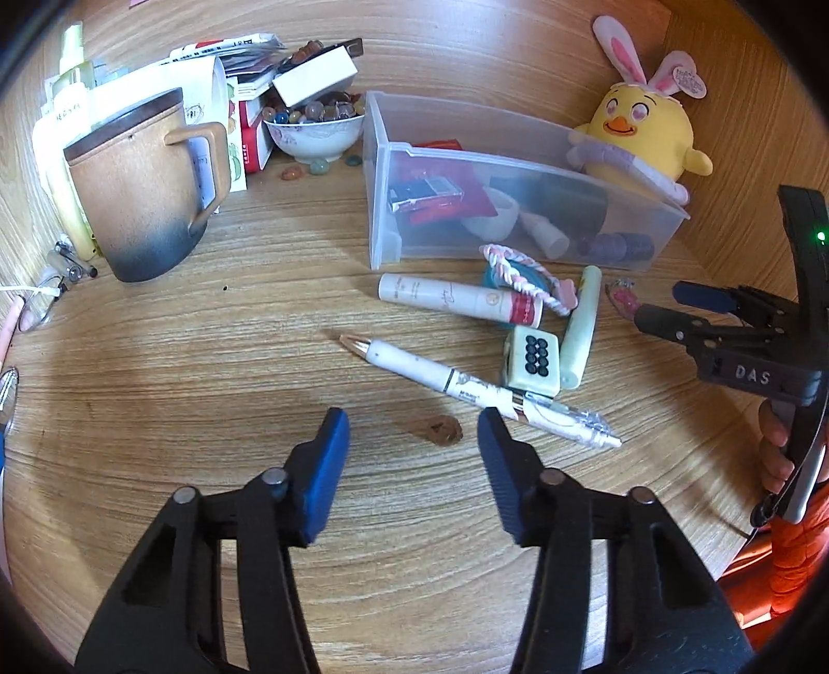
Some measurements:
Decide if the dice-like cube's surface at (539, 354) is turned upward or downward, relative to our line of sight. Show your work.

Normal (right, down, forward): (0.13, -0.58, -0.80)
Result: Up

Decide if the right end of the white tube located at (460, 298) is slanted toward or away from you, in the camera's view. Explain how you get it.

Ends: right (541, 313); left (378, 286)
Axis, left to right (right, down, forward): (0.95, 0.18, -0.26)
Result: Toward

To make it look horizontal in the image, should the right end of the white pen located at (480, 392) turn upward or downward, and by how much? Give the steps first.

Ends: right (622, 440); left (339, 338)
Result: Turn it 20° up

